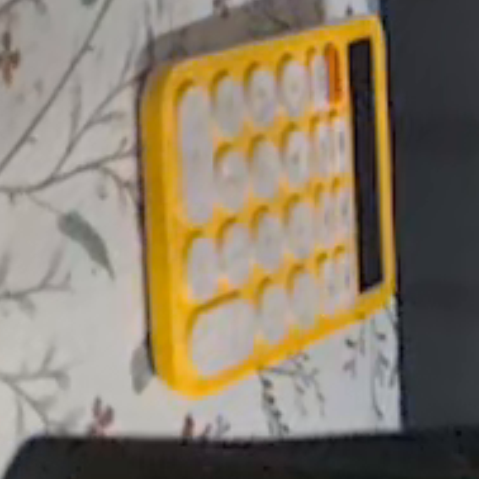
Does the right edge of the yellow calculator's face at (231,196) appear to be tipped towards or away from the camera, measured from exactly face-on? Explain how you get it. Normal (right, down, forward): (0.90, 0.08, -0.43)
Result: Away
